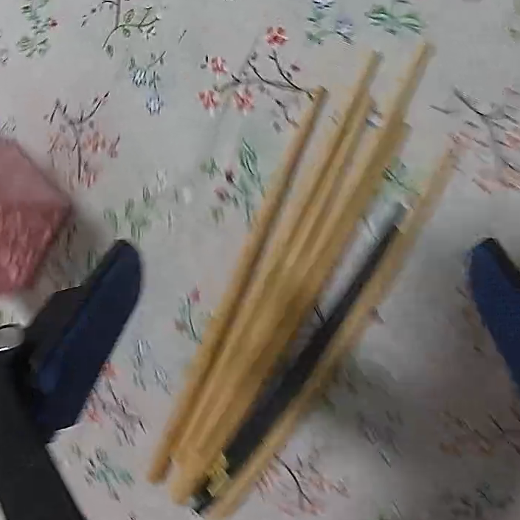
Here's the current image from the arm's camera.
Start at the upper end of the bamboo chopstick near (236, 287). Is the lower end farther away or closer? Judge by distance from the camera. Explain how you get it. Ends: lower (151, 481); upper (323, 88)
Axis, upper to lower (right, down, forward): (-0.40, 0.90, 0.19)
Result: Farther away.
